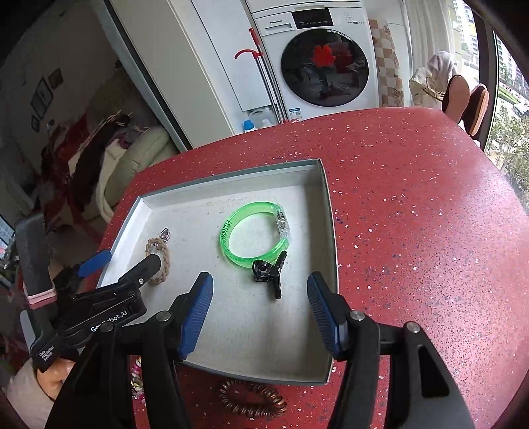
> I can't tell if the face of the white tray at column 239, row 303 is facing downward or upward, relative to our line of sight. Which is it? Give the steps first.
Normal (right, down, forward): x=-0.28, y=-0.61, z=-0.74
Result: up
